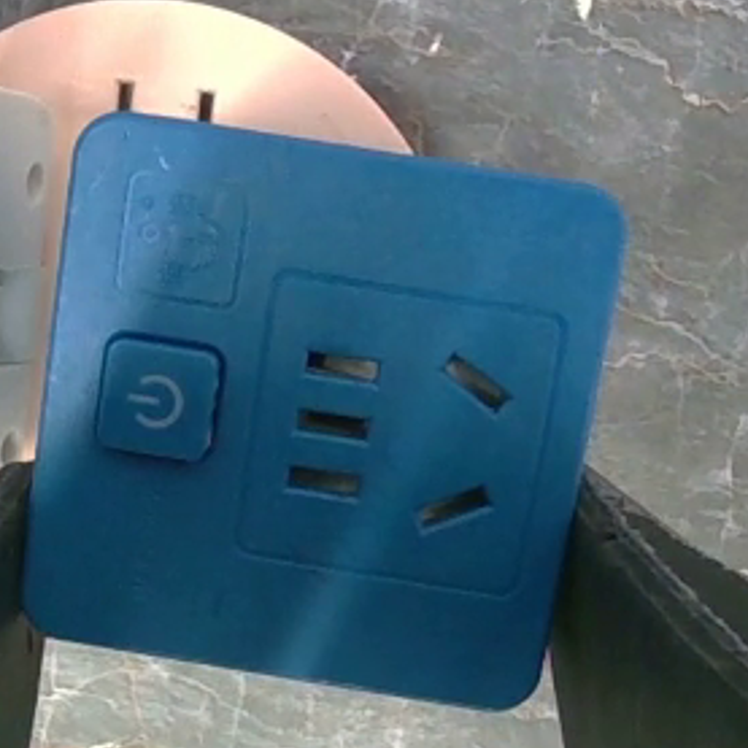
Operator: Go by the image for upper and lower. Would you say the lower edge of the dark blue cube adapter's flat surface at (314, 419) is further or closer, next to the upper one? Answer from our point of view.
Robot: further
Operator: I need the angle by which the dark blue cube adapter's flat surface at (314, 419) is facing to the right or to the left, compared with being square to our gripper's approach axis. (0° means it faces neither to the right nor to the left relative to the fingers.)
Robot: 3 degrees left
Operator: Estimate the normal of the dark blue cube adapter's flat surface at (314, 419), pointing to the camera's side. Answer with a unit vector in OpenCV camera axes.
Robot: (0.01, 0.13, -0.99)
